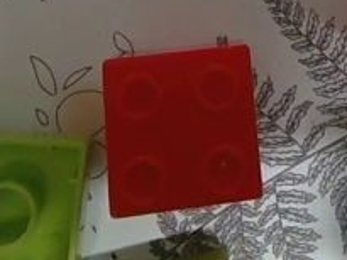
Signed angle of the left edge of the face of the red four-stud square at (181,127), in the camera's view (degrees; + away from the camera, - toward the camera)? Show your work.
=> Normal (right, down, forward): [-0.01, 0.10, -0.99]
Result: 0
